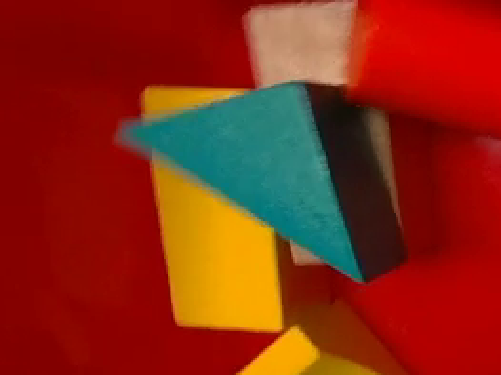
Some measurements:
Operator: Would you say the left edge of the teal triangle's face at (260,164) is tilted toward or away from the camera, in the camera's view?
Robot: Away.
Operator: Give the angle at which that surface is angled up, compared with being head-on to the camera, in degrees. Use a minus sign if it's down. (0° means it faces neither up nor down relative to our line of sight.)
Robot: -5
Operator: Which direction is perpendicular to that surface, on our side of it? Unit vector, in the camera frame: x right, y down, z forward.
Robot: (-0.55, 0.11, -0.83)
